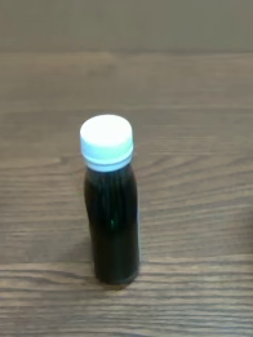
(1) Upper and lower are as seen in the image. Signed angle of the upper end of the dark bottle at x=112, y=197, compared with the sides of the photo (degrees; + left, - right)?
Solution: 5
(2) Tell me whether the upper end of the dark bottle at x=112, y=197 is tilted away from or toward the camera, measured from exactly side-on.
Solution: toward
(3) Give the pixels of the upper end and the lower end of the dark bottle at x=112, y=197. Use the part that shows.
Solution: x=105, y=115 and x=120, y=284
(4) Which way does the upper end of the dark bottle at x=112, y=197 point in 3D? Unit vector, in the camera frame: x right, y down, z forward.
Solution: [-0.07, -0.86, -0.51]
